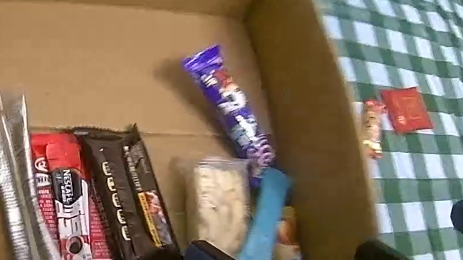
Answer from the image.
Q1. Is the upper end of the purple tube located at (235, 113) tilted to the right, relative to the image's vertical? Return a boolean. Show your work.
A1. Ends: upper (197, 51); lower (271, 178)
Result: False

